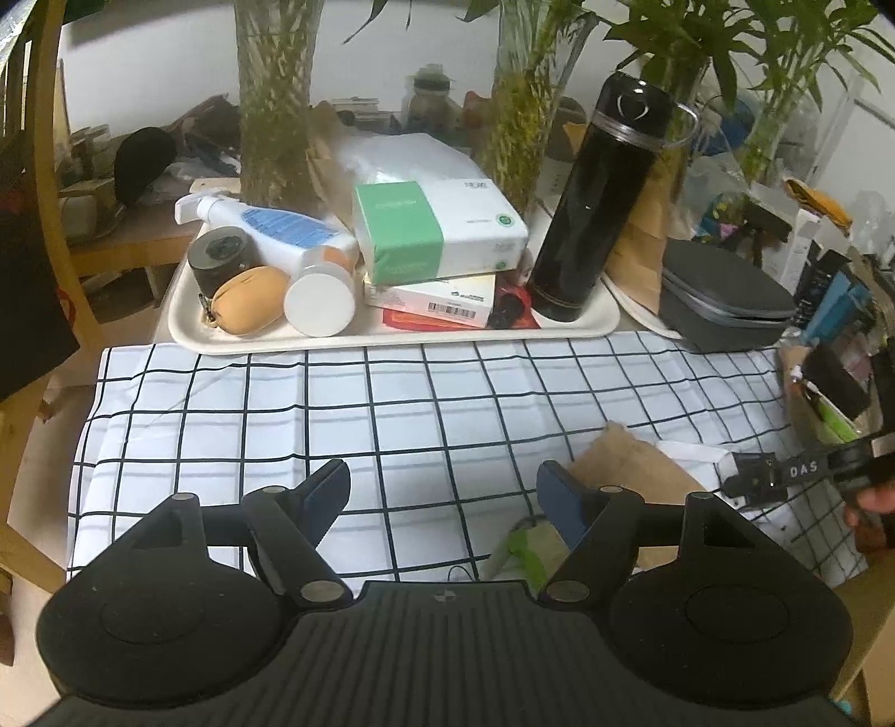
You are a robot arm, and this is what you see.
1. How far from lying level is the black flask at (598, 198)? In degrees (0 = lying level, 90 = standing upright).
88 degrees
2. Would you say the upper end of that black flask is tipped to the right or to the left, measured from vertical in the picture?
Right
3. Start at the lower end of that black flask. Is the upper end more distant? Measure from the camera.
No
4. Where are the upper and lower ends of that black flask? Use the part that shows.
(641, 80) and (548, 317)
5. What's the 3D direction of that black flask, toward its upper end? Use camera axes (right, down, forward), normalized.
[0.17, -0.66, -0.73]
